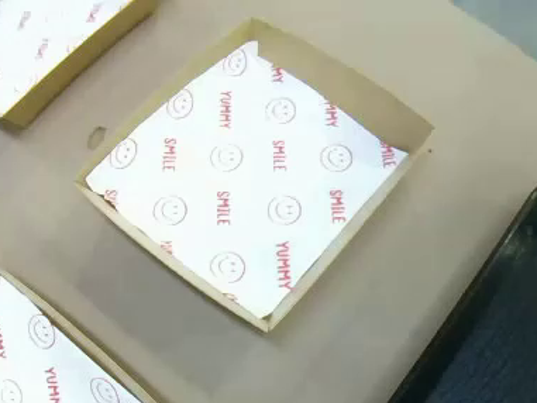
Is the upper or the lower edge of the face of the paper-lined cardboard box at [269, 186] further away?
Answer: upper
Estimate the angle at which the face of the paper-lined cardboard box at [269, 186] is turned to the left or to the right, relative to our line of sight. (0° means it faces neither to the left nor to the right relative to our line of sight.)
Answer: right by 1 degree
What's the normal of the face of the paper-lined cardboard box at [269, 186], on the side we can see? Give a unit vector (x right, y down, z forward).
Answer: x=0.00, y=-0.41, z=-0.91
